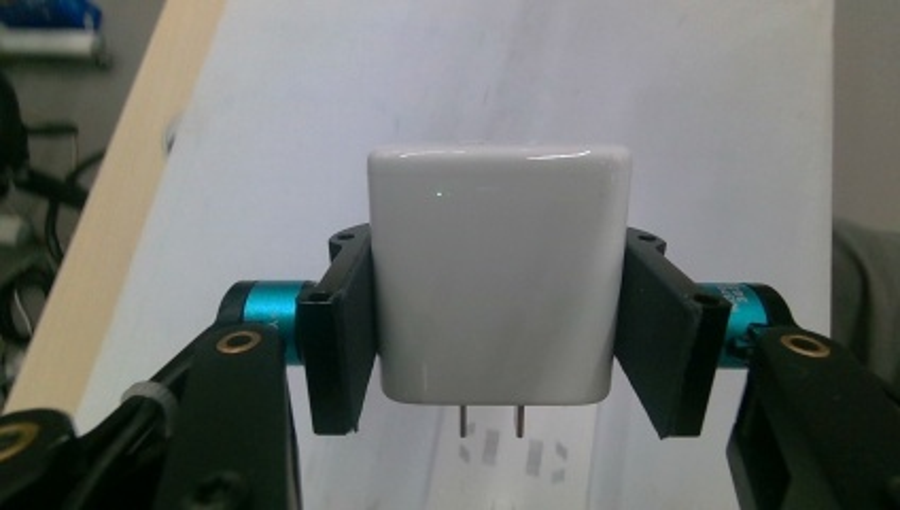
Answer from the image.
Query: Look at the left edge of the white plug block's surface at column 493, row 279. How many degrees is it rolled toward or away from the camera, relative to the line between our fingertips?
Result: 2° away from the camera
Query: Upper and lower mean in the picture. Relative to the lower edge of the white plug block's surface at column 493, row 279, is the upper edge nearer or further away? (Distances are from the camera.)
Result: nearer
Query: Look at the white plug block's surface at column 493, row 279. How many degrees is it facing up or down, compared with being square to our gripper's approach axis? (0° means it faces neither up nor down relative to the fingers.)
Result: 5° up
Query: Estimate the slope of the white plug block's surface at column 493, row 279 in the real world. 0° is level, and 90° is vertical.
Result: 29°
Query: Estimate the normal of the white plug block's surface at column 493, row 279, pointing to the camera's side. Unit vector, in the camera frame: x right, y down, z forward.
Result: (-0.04, 0.22, -0.98)
